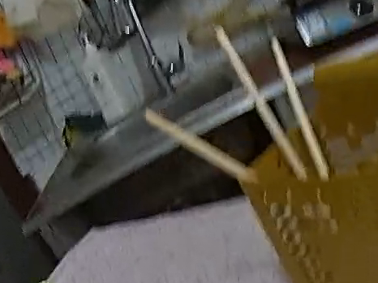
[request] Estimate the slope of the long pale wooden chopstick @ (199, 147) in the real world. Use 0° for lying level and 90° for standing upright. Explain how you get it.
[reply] Ends: left (144, 113); right (255, 181)
Axis, right to left (right, down, forward): [-0.82, -0.49, -0.30]
Up: [-0.46, -0.85, -0.27]
Result: 61°.
